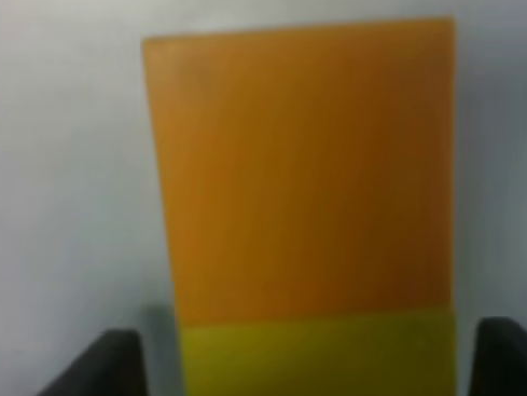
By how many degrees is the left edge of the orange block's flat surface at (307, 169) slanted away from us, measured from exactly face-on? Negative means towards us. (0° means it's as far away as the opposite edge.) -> -6
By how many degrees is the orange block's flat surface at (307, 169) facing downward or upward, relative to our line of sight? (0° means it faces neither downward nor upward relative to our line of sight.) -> 12° downward
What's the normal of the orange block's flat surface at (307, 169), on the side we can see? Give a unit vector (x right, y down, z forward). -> x=0.04, y=0.26, z=-0.97
